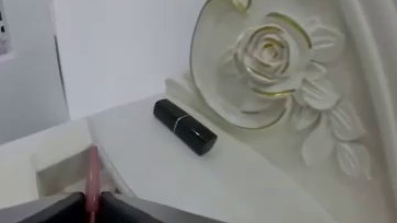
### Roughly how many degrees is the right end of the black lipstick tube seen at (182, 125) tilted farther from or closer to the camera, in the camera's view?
closer to the camera by 25°

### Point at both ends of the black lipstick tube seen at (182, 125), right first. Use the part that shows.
(210, 149) and (156, 102)

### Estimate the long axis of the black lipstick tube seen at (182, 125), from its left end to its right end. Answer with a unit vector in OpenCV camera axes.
[0.74, 0.56, -0.38]

